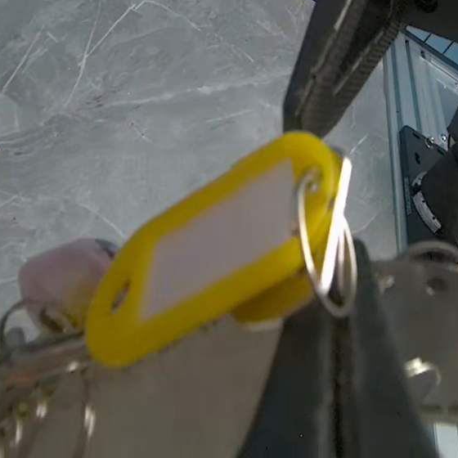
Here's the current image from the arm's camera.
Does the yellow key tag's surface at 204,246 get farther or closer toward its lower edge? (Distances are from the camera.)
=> closer
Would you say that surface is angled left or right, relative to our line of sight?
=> left
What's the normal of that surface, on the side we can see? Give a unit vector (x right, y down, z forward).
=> (-0.60, -0.47, -0.65)
